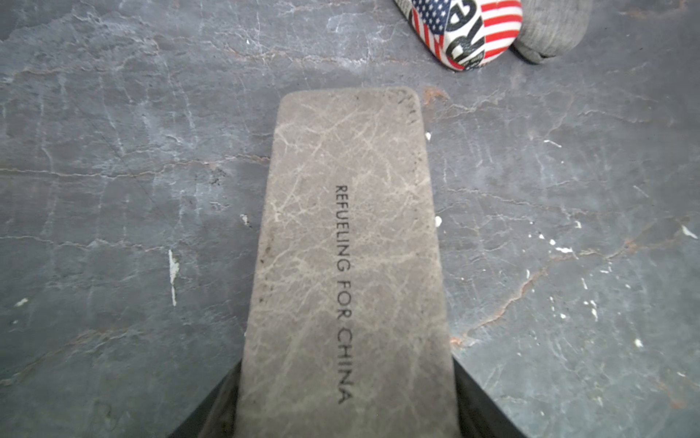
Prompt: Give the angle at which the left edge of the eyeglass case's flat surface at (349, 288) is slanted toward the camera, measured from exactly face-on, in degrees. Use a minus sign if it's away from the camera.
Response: -2

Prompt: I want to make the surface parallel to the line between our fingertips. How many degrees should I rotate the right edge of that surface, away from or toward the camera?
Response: Turn it away from the camera by 2 degrees

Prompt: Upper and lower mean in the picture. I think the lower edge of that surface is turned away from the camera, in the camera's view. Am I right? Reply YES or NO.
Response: NO

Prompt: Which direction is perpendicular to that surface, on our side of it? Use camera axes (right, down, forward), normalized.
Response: x=-0.03, y=-0.43, z=-0.90

